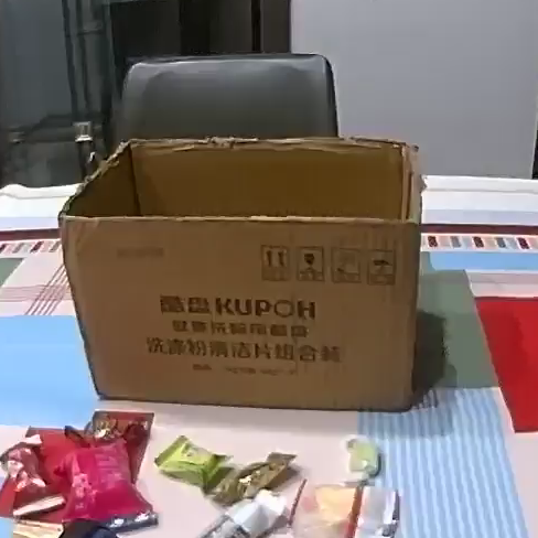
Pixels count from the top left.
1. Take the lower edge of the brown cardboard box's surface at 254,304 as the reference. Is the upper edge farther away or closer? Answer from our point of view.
Closer
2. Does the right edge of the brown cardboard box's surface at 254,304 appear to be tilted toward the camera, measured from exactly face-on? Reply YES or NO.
YES
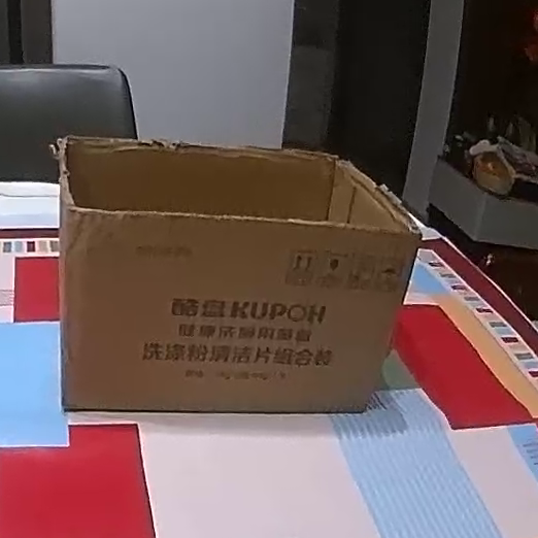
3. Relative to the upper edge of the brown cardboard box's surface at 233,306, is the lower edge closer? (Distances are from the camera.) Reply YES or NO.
NO
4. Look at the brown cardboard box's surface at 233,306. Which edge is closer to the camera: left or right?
Left
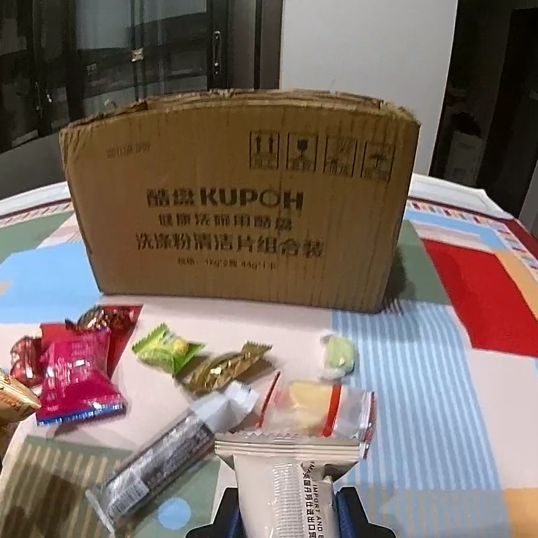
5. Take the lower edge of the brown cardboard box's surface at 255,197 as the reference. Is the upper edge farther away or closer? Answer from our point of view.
Closer
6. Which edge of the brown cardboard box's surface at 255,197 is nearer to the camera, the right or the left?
Right
